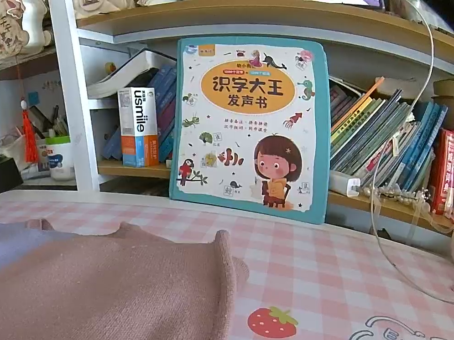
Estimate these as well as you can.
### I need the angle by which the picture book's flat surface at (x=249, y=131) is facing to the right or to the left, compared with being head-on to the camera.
10 deg left.

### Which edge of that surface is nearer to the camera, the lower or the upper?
Lower.

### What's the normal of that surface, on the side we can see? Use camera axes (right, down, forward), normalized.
[-0.22, -0.16, -0.96]

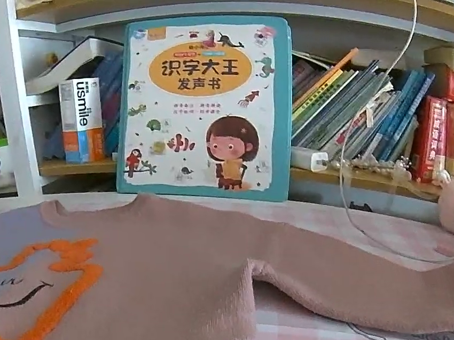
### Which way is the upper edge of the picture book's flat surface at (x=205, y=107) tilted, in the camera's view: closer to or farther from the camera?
Farther.

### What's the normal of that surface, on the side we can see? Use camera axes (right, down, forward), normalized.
[-0.15, -0.13, -0.98]

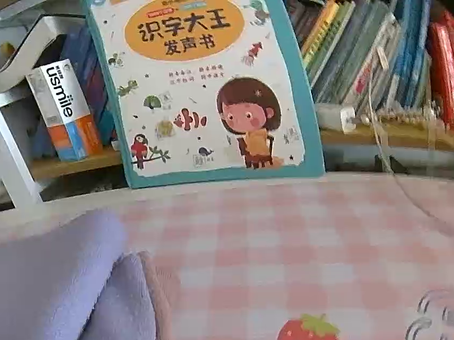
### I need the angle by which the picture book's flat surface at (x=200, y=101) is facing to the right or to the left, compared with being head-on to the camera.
12 deg left.

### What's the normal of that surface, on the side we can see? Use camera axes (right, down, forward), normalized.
[-0.15, 0.00, -0.99]

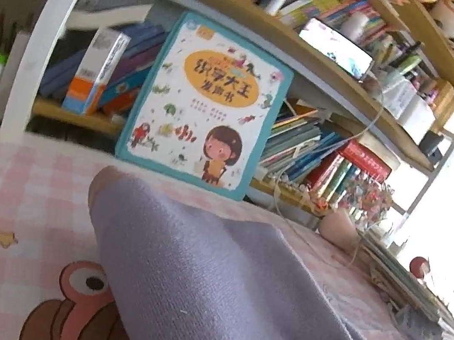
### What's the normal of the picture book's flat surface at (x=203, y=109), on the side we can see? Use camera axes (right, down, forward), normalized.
[0.45, 0.08, -0.89]

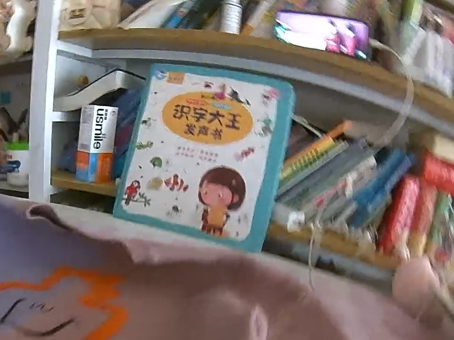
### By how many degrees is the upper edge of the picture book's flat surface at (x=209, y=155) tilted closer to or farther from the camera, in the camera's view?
15 deg farther.

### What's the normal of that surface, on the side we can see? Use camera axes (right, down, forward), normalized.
[-0.11, -0.22, -0.97]

